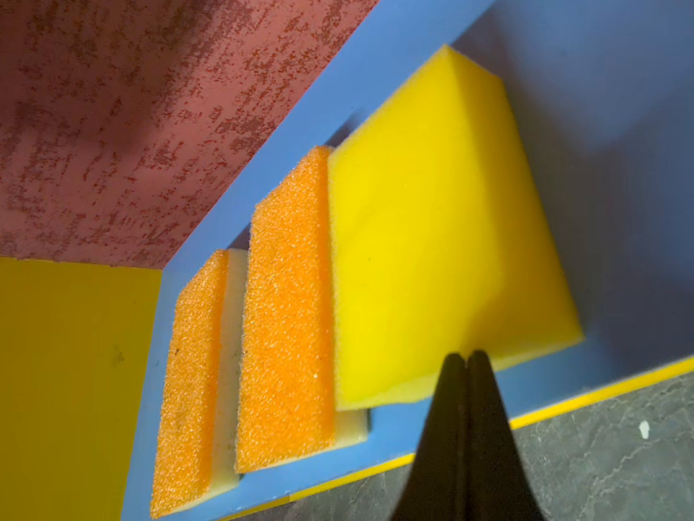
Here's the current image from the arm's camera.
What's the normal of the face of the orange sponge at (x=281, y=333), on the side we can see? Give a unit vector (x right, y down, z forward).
(-0.84, -0.12, -0.53)
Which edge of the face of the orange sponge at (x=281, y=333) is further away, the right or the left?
the left edge
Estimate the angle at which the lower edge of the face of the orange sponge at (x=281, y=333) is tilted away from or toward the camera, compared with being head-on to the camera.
toward the camera by 7 degrees
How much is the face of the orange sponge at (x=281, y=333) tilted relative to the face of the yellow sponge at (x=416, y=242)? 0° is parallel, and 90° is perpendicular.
1 degree
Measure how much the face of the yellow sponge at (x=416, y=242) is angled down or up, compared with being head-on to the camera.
up by 11 degrees
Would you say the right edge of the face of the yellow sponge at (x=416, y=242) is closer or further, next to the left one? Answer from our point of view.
closer
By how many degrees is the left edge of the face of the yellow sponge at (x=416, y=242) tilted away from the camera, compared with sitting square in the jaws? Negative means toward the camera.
43
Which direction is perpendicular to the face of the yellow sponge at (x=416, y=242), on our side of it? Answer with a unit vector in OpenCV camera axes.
(-0.83, -0.12, -0.54)
